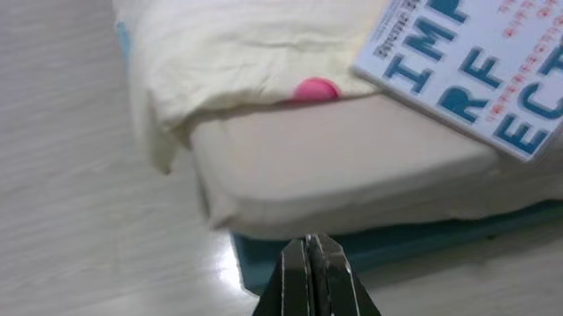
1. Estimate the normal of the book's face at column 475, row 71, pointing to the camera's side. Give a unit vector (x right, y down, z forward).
[-0.28, -0.04, -0.96]
